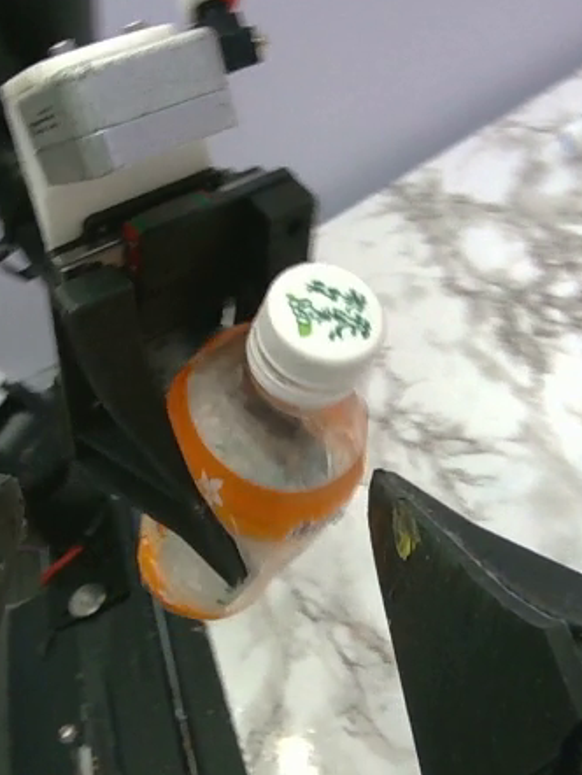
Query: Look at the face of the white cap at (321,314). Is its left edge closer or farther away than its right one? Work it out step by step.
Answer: Normal (right, down, forward): x=0.21, y=-0.47, z=-0.86
Result: Closer.
